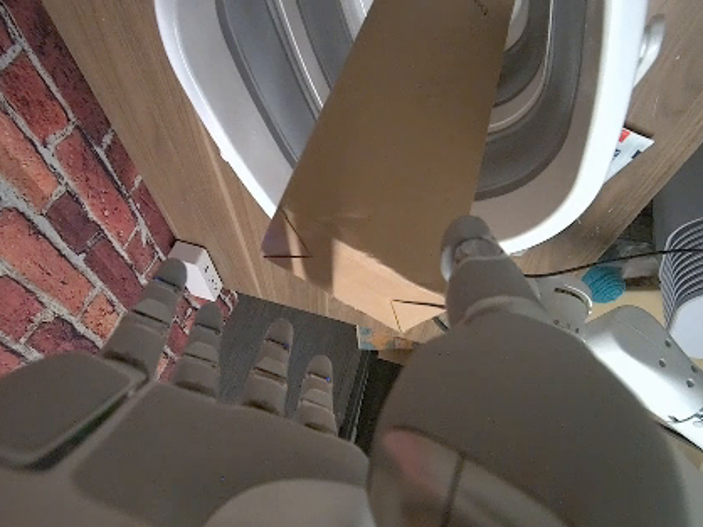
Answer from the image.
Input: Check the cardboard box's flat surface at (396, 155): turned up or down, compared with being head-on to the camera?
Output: up
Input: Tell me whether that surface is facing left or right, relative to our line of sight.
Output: right
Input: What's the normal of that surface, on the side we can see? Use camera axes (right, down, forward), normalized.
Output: (0.40, -0.38, -0.84)
